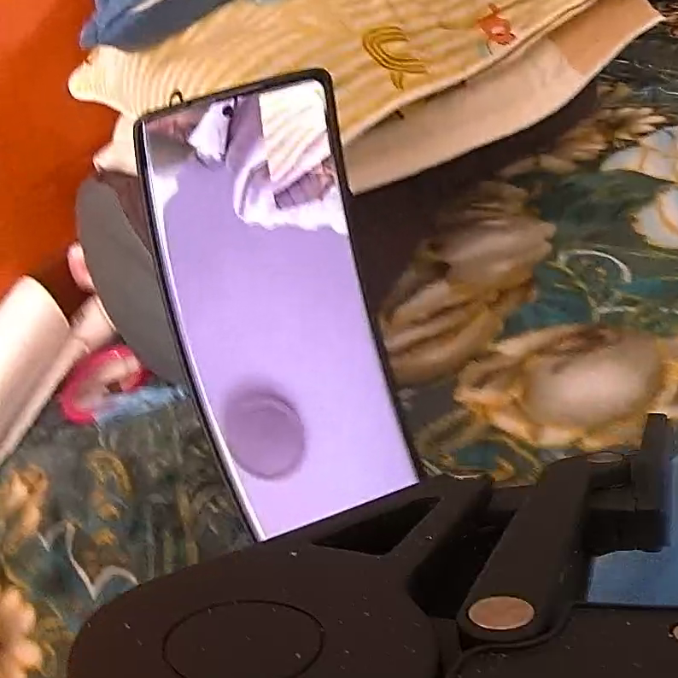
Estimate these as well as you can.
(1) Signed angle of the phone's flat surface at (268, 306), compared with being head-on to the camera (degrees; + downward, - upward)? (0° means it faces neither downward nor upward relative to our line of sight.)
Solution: 10
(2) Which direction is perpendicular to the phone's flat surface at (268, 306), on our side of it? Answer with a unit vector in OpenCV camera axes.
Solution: [-0.03, 0.23, -0.97]
